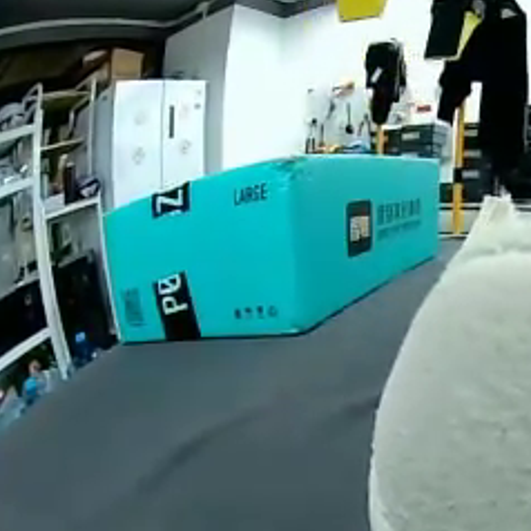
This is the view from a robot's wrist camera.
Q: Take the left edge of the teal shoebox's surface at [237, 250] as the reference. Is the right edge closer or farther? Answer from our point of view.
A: closer
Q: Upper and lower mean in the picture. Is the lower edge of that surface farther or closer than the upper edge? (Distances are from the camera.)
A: farther
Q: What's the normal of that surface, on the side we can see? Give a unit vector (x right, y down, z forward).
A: (-0.58, 0.22, -0.79)
